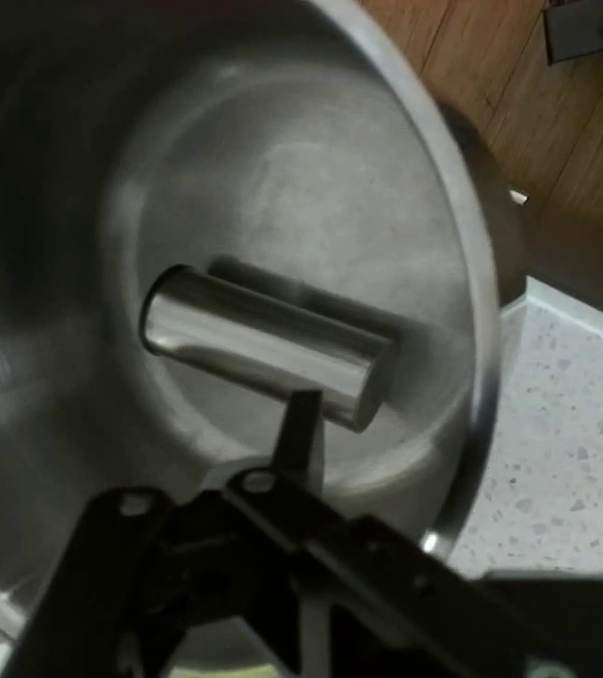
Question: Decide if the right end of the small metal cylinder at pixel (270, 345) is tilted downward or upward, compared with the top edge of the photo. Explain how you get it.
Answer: Ends: right (389, 385); left (145, 303)
Result: Down

